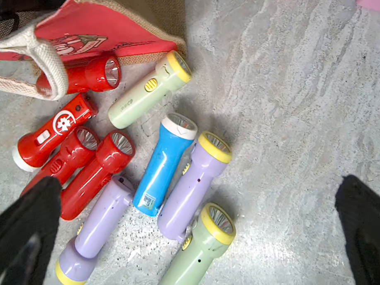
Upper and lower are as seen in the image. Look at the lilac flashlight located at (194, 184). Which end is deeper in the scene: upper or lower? The lower end.
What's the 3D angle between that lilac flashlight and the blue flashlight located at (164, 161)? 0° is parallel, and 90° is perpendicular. 7 deg.
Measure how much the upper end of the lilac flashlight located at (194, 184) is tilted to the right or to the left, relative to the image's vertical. To the right by 29 deg.
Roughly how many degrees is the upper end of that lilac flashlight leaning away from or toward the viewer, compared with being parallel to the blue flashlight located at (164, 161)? Away from the viewer by 1 deg.
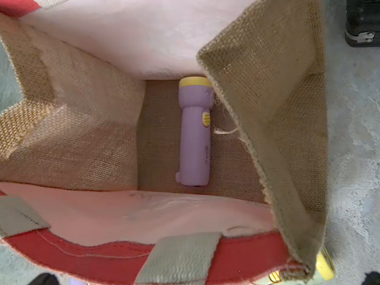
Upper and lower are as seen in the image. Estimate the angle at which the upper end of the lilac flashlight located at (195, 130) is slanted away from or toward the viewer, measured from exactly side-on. Away from the viewer by 5 deg.
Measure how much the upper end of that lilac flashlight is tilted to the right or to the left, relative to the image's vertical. 0 deg.
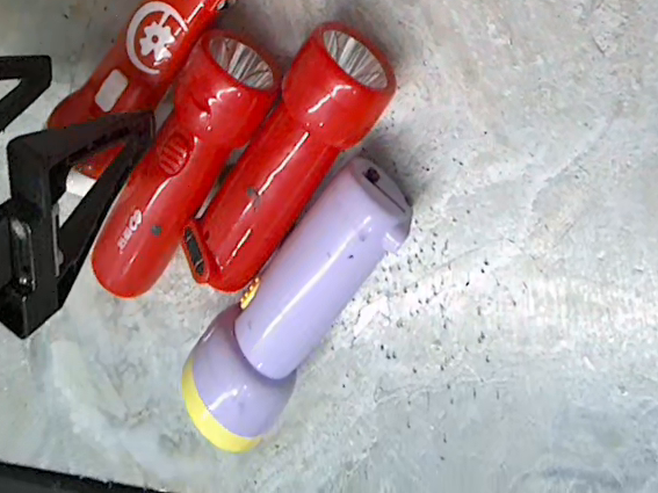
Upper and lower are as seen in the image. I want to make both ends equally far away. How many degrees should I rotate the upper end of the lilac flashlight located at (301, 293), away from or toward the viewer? Turn it away from the viewer by 31 deg.
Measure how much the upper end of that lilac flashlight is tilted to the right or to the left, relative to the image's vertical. To the right by 36 deg.
